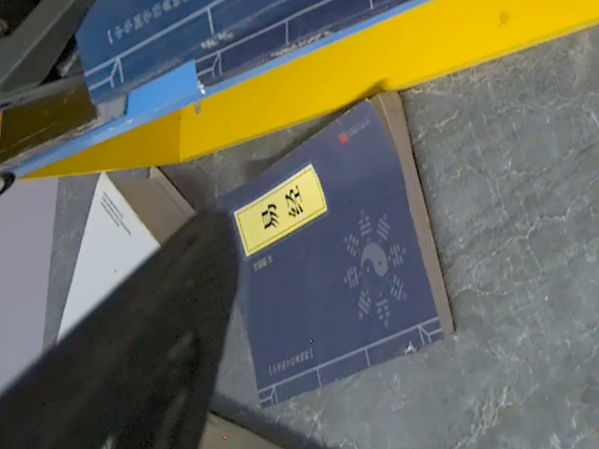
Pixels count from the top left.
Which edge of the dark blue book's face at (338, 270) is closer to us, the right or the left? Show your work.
Normal (right, down, forward): x=-0.80, y=0.16, z=-0.58
Result: the right edge
